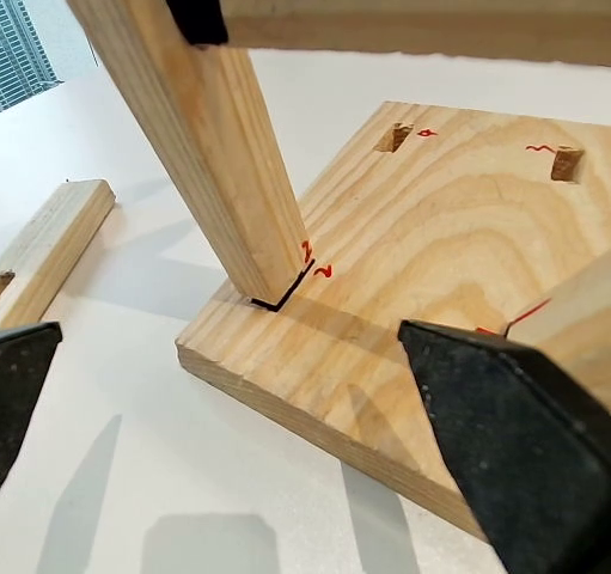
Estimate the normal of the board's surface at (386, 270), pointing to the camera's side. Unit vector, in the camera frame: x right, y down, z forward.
[-0.06, -0.65, -0.76]

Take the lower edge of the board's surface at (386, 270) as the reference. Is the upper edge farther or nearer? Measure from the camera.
Farther.

